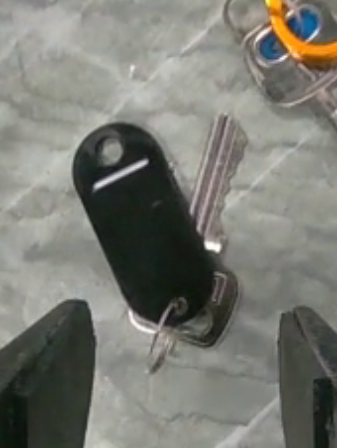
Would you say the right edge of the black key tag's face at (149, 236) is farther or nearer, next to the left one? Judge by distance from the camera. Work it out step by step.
Normal (right, down, forward): x=-0.21, y=-0.02, z=-0.98
Result: nearer

